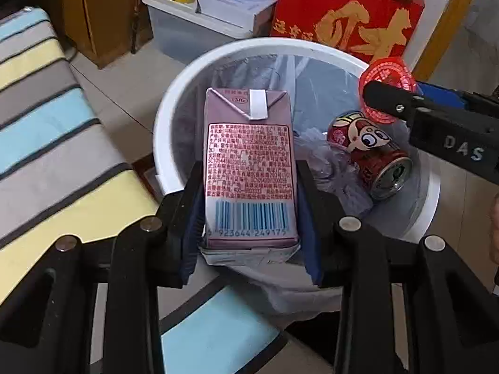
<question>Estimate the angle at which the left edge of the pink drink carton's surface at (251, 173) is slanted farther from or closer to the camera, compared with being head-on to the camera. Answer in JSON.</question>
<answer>{"direction": "closer", "degrees": 6}</answer>
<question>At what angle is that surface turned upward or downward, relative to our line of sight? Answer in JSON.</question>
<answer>{"direction": "up", "degrees": 16}</answer>
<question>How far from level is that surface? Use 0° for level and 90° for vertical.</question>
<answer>14 degrees</answer>
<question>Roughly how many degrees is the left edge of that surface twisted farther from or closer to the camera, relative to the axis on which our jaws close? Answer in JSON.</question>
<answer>{"direction": "closer", "degrees": 4}</answer>
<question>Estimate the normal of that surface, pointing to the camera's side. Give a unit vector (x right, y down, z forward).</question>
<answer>x=0.09, y=-0.23, z=-0.97</answer>
